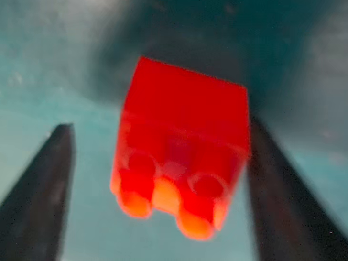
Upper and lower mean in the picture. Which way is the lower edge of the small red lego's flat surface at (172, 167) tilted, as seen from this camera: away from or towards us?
away from us
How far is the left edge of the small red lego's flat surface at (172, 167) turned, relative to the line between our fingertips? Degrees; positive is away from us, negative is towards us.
16
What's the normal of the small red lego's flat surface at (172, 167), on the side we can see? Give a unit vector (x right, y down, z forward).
[-0.19, 0.62, -0.76]
